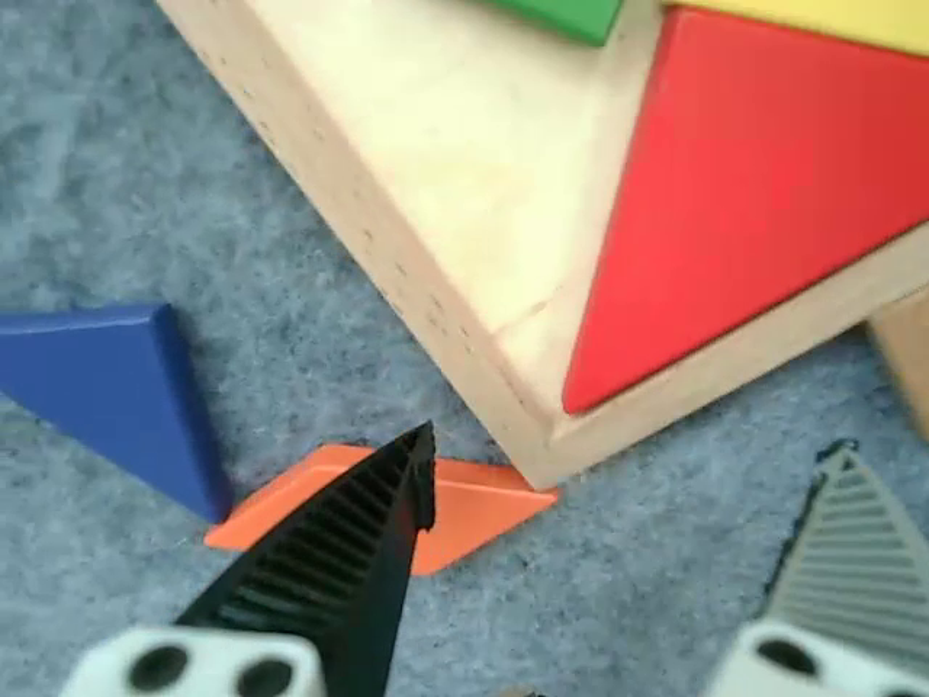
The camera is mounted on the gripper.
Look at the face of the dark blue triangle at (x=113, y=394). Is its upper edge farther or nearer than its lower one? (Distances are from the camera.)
nearer

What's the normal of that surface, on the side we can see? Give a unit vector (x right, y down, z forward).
[-0.04, 0.40, -0.91]

